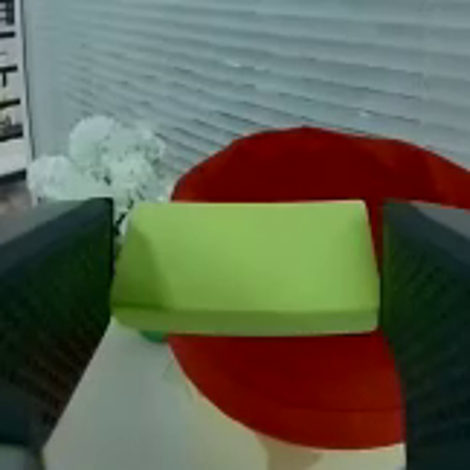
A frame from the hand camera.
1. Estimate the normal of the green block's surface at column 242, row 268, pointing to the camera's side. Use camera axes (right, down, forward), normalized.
[-0.08, -0.31, -0.95]
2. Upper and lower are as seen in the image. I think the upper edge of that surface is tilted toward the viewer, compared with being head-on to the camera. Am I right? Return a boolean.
False
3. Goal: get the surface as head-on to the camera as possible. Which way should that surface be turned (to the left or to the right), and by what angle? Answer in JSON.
{"turn": "right", "degrees": 4}
